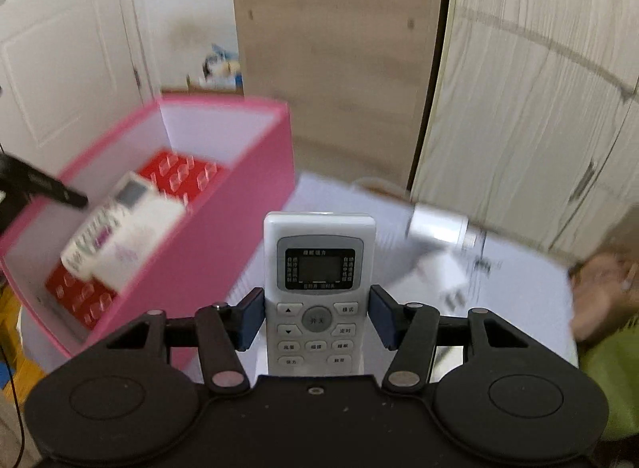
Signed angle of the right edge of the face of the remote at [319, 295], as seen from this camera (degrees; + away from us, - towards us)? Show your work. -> Normal (right, down, forward): x=0.08, y=0.18, z=-0.98
Result: 5
